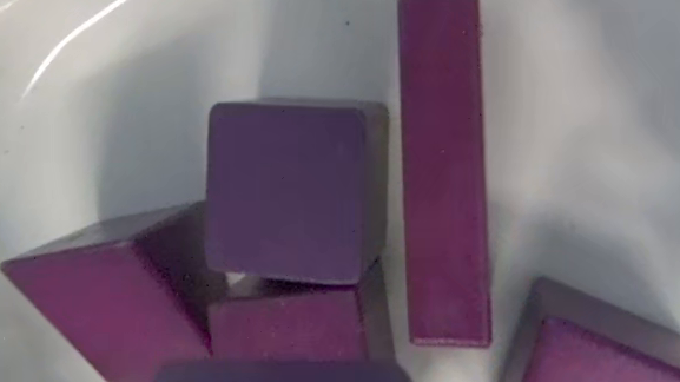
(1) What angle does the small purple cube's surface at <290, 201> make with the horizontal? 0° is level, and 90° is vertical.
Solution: 19°
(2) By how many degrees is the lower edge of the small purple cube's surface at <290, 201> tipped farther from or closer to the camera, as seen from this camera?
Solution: 7° farther
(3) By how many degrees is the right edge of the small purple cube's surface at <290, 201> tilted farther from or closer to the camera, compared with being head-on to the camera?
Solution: 5° farther
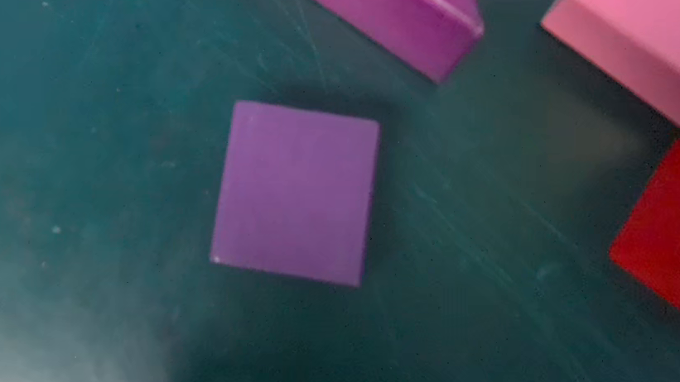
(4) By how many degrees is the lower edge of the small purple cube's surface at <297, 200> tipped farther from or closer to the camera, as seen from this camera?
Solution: 8° closer
